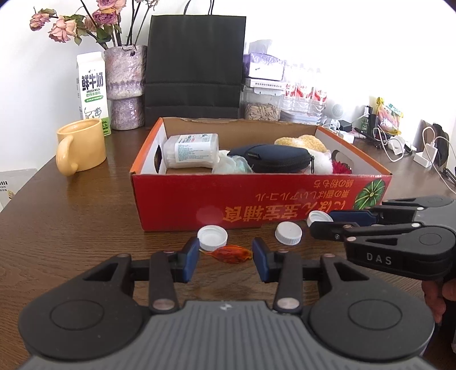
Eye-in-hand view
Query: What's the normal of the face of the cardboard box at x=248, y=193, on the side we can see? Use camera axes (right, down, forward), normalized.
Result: x=0.16, y=0.56, z=-0.82
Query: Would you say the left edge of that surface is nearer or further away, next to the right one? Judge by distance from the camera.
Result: Nearer.
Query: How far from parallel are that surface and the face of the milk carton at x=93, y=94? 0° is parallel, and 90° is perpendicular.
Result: 37 degrees.
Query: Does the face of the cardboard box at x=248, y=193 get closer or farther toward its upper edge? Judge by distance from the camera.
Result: Closer.
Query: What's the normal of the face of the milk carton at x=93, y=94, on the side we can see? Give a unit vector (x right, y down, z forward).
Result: x=0.72, y=0.38, z=-0.58
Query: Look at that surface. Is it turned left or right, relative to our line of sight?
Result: Right.
